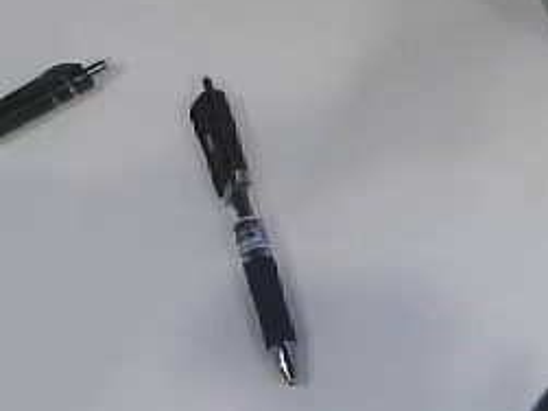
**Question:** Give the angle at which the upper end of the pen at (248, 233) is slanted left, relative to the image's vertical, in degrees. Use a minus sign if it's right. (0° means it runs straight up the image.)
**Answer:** 17

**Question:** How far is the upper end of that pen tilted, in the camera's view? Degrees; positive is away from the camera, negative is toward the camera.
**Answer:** 31

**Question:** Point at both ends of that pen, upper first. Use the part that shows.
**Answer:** (201, 80) and (294, 383)

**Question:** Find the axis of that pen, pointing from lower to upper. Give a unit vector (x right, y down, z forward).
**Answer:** (-0.25, -0.82, 0.52)

